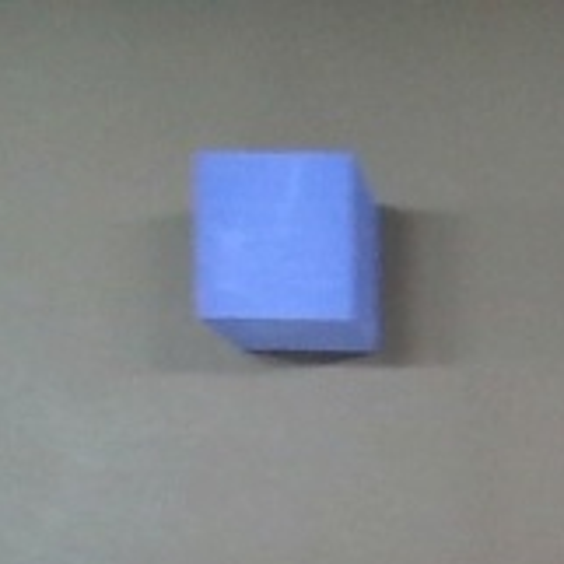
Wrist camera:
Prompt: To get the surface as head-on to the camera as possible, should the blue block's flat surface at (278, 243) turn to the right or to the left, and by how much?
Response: Turn it to the right by 10°.

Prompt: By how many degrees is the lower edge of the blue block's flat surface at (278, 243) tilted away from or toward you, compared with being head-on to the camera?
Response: Toward me by 8°.

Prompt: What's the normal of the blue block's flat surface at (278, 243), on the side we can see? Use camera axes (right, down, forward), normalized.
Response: (-0.16, -0.12, -0.98)

